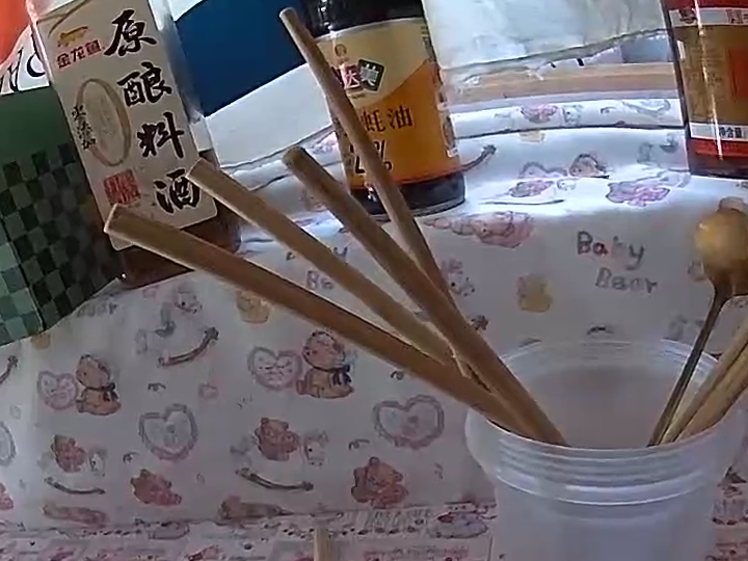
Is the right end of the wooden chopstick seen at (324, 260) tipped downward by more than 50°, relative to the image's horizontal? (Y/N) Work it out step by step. Ends: right (452, 361); left (193, 165)
Result: N
